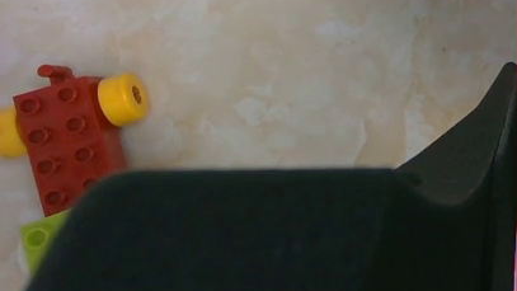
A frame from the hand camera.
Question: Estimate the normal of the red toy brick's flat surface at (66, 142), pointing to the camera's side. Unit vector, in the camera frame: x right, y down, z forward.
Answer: [-0.18, 0.02, -0.98]

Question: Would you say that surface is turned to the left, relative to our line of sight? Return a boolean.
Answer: True

